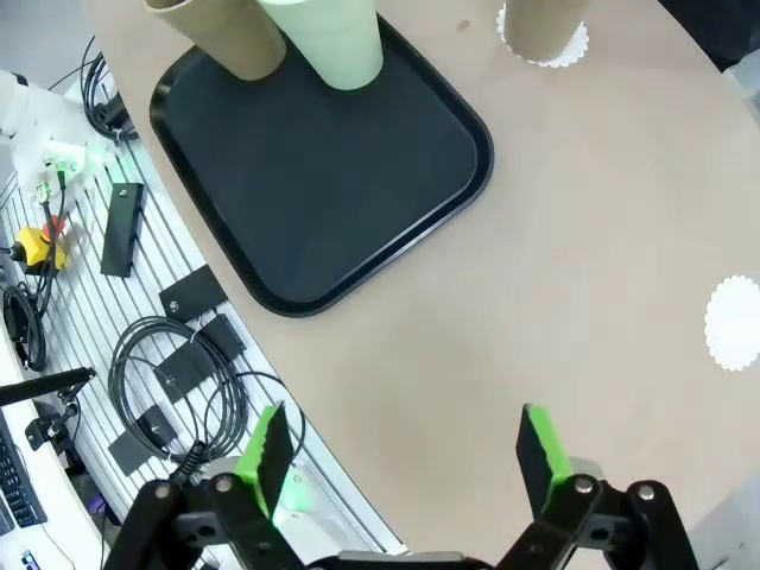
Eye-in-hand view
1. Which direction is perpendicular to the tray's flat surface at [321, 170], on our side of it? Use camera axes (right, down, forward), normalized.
x=-0.15, y=-0.02, z=-0.99
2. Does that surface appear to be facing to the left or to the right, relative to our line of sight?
Left
